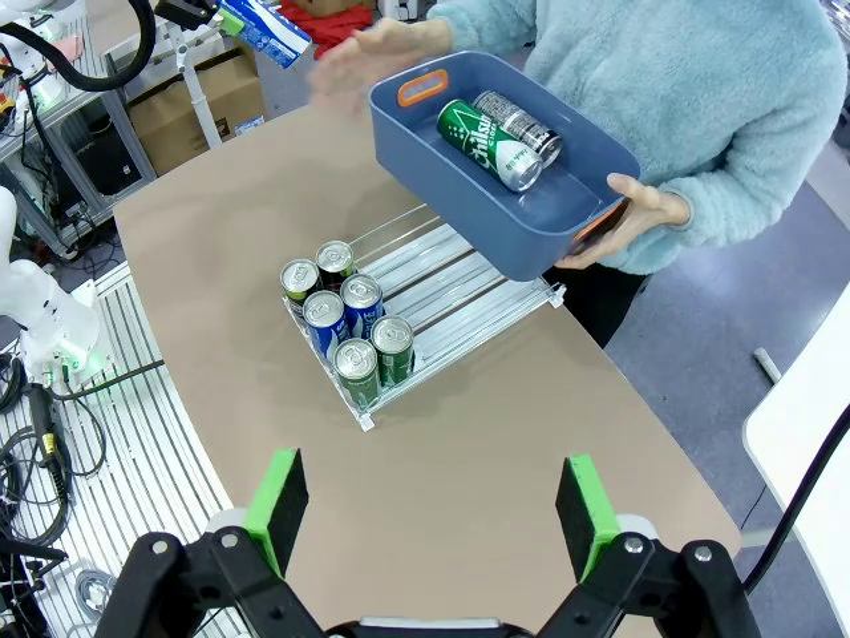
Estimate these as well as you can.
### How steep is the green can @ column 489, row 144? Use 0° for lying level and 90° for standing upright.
2 degrees.

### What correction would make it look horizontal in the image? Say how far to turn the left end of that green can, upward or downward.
Turn it 36 degrees downward.

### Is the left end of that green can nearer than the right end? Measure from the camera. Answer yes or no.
No.

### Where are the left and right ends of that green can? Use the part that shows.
column 441, row 110 and column 536, row 180

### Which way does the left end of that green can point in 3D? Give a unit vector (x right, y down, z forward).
x=-0.65, y=-0.68, z=0.34

